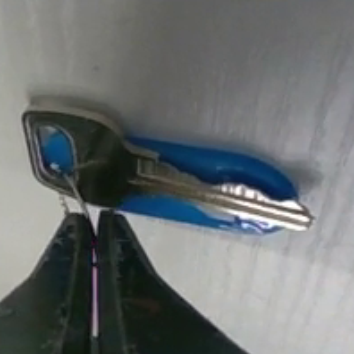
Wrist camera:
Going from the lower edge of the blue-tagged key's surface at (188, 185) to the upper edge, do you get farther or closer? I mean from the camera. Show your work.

Normal (right, down, forward): x=-0.27, y=0.75, z=-0.61
Result: closer

